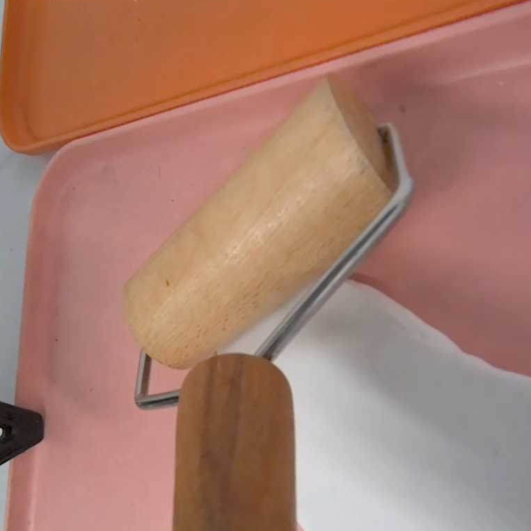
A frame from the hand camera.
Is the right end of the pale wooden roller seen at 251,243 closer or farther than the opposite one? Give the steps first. Ends: right 375,123; left 142,347
Axis, left to right (right, down, forward): [0.71, -0.57, -0.41]
Result: closer
